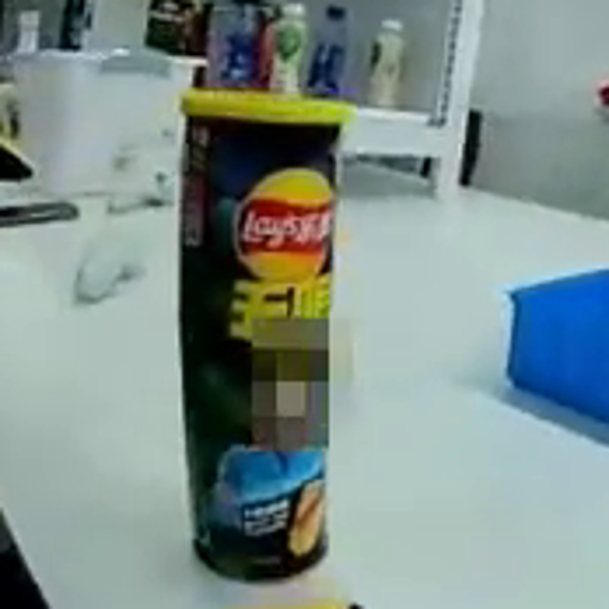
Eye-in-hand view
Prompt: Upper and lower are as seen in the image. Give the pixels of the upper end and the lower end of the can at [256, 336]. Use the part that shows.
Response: [268, 93] and [268, 579]

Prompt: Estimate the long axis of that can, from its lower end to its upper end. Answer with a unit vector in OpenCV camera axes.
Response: (0.03, -0.96, -0.29)

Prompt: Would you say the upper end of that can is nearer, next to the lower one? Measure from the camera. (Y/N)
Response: Y

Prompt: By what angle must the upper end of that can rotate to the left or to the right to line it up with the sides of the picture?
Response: 0°

